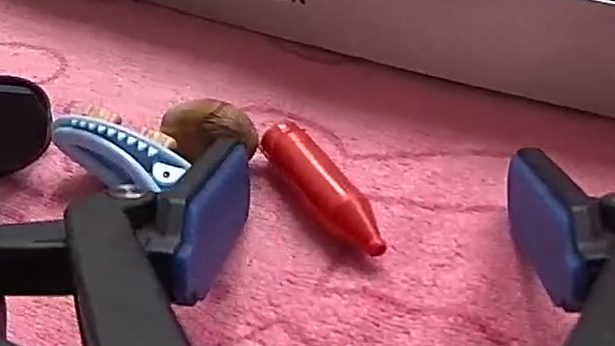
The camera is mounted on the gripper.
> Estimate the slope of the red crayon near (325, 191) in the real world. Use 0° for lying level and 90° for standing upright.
5°
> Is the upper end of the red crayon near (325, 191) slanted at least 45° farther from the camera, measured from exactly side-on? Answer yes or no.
No
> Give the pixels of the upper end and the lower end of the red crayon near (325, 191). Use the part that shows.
(269, 127) and (381, 255)
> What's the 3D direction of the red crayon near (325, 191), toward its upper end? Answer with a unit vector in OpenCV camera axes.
x=-0.54, y=-0.63, z=0.56
